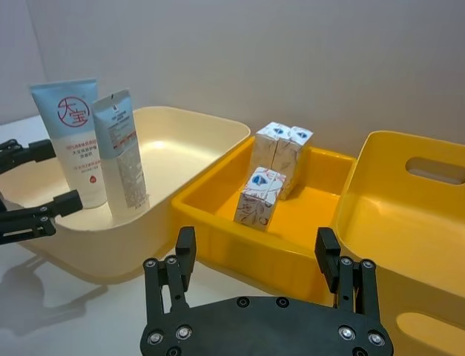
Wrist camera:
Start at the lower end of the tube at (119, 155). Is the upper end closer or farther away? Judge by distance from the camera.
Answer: Closer
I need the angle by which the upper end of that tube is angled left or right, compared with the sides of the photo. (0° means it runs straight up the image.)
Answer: Left by 9 degrees
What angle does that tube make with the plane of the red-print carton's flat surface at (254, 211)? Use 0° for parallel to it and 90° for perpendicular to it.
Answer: 6 degrees
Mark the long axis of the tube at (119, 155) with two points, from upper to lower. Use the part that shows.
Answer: (109, 90) and (129, 217)
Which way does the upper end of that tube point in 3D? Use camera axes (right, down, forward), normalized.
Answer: (0.00, -0.92, -0.40)
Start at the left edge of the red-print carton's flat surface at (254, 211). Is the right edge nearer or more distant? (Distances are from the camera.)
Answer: Nearer
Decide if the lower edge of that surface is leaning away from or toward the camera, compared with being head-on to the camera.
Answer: Away
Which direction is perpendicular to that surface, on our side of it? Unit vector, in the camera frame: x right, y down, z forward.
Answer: (-0.33, 0.47, -0.82)
